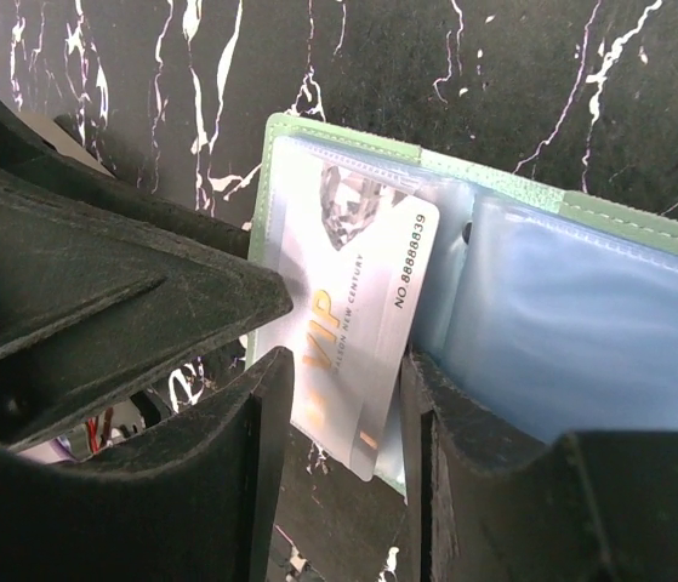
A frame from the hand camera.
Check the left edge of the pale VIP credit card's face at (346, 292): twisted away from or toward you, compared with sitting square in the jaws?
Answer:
Away
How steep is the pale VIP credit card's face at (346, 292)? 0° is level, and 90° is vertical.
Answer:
1 degree
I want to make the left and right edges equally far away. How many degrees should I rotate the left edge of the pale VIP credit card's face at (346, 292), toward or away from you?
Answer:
Turn it 44 degrees toward me
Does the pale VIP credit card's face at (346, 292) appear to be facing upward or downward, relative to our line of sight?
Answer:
Down
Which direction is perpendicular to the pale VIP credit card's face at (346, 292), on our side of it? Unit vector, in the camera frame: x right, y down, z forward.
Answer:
(-0.69, 0.19, -0.70)
